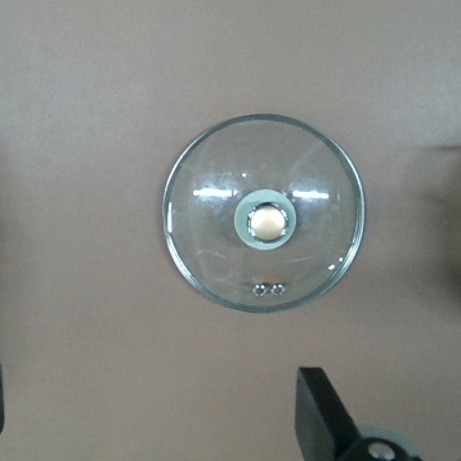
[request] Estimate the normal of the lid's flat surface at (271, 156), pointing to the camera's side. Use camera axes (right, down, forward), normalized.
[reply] (0.04, 0.15, -0.99)
